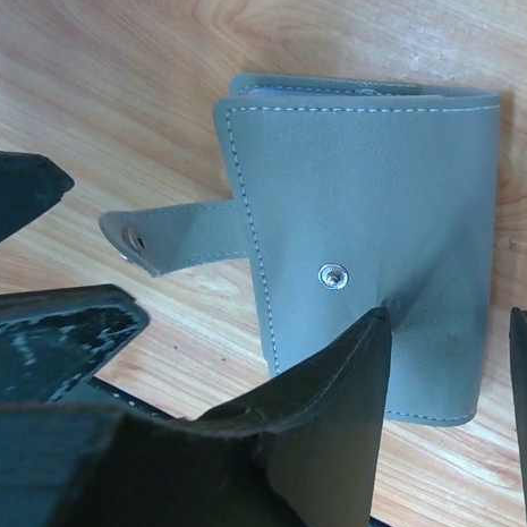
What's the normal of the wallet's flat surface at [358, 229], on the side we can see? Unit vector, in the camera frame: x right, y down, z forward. (-0.40, 0.44, -0.80)
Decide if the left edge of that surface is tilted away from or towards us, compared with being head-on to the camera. Away from us.
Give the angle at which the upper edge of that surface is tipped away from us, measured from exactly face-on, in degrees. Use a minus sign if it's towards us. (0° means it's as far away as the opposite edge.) -23
